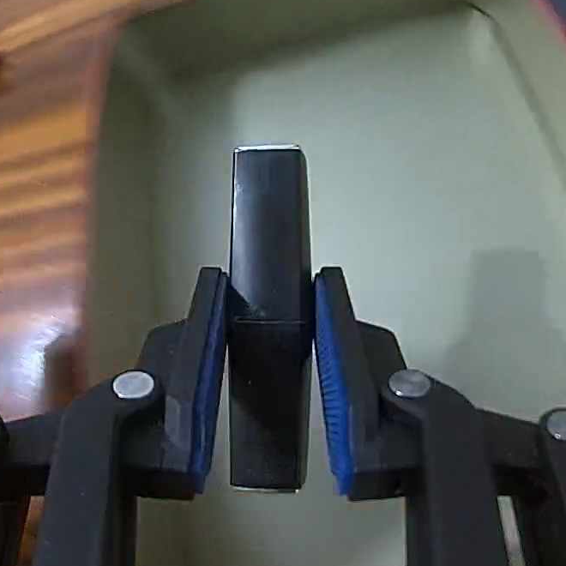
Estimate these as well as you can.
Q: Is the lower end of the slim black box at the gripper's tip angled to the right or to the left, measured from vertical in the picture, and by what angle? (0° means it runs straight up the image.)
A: 0°
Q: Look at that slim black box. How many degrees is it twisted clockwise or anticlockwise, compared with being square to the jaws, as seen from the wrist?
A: 0°
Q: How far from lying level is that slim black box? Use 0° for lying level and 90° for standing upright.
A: 7°
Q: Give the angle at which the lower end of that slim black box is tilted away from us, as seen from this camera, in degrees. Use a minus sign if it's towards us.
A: -5
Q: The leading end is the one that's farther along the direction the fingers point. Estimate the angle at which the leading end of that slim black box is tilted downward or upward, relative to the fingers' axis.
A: 52° up
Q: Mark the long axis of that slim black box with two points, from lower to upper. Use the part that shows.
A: x=268, y=492 and x=268, y=146
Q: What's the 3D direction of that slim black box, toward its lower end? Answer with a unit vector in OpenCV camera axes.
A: (0.01, 0.99, -0.15)
